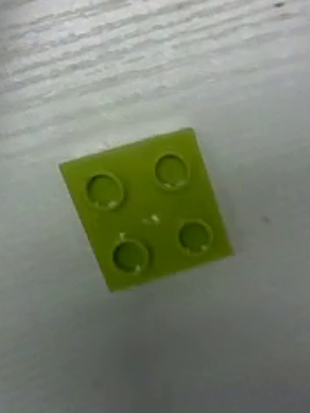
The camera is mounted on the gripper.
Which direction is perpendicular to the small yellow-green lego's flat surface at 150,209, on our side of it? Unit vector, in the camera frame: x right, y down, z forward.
x=0.04, y=0.12, z=-0.99

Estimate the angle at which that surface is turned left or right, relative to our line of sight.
Right by 2°

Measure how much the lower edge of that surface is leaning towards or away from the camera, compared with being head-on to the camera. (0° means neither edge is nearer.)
Away by 7°

